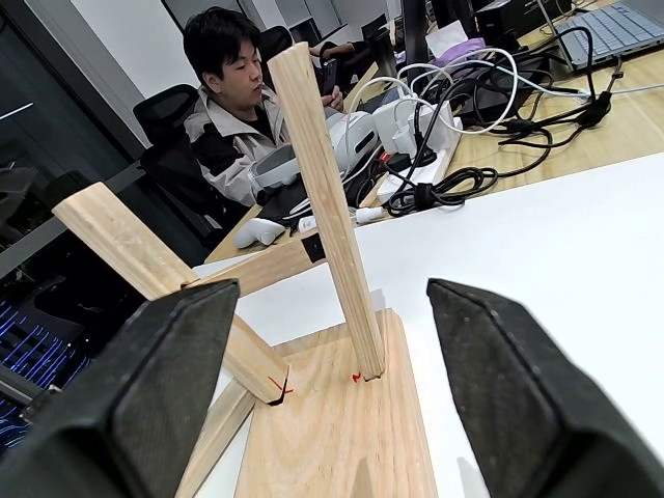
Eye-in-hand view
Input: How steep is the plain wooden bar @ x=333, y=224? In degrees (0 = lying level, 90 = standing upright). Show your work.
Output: Ends: upper x=285, y=48; lower x=376, y=377
Axis, lower to upper (right, down, forward): x=-0.26, y=-0.89, z=-0.38
Up: x=-0.44, y=-0.75, z=-0.49
Result: 75 deg
